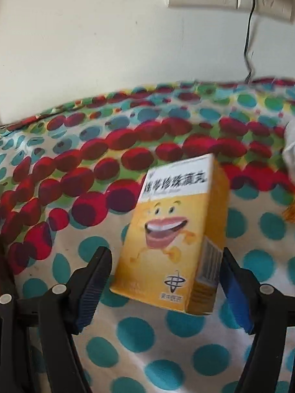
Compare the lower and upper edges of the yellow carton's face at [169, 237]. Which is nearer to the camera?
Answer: lower
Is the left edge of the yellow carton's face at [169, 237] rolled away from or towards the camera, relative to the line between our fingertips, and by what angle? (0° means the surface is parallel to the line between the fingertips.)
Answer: away by 34 deg
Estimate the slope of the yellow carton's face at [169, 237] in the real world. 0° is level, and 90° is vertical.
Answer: 29 deg
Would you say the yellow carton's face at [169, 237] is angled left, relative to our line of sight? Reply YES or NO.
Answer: YES
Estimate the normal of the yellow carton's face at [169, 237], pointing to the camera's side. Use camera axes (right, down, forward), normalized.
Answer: [-0.60, -0.44, -0.67]
